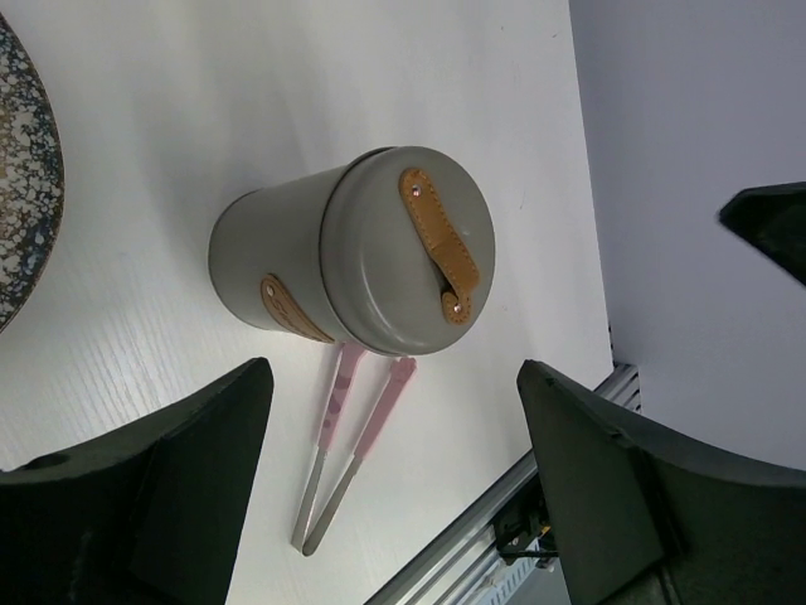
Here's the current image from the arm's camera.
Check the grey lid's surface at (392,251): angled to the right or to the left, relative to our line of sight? To the right
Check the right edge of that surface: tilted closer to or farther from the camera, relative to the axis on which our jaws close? Farther from the camera
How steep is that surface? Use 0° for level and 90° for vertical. 12 degrees
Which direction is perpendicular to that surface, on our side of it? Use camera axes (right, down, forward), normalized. x=0.51, y=0.04, z=-0.86
